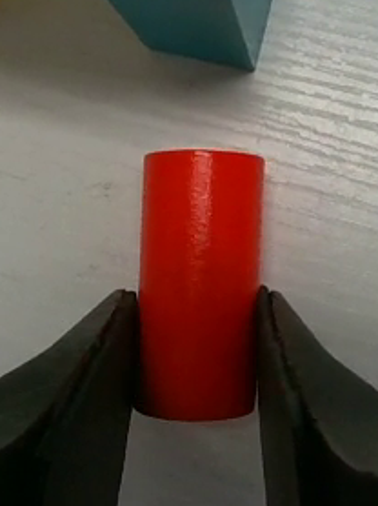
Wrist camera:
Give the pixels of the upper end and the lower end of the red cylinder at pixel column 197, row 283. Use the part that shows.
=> column 202, row 150 and column 192, row 420
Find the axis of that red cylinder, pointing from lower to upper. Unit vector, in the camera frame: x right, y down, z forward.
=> [0.04, -1.00, -0.04]
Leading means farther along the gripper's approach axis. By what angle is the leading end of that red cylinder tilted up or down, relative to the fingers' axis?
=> 40° up
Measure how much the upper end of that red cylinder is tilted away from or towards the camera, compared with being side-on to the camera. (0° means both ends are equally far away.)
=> 5° towards
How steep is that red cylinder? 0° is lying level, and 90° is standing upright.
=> 2°
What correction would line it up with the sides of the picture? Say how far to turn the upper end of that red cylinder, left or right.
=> turn it 2° left
